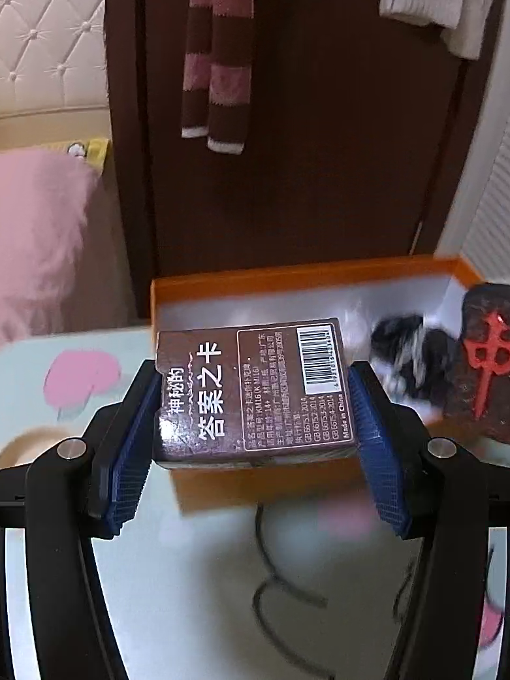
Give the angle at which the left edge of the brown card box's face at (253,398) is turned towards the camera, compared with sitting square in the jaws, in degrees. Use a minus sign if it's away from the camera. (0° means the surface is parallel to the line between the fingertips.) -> -2
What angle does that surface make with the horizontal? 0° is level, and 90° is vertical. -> 19 degrees
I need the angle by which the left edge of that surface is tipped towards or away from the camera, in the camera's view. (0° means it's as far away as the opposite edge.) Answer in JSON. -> {"direction": "away", "degrees": 1}
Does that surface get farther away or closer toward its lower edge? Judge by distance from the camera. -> Closer
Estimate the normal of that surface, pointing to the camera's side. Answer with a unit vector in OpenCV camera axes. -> (-0.01, -0.41, -0.91)
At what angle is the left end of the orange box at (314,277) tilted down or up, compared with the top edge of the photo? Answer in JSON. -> {"direction": "down", "degrees": 6}
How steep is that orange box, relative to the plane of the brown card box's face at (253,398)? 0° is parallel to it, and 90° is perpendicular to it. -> 9 degrees
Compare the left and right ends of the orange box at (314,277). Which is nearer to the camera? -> The left end
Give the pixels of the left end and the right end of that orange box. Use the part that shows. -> (147,293) and (480,259)
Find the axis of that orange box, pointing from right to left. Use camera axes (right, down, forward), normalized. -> (-0.97, 0.12, -0.21)
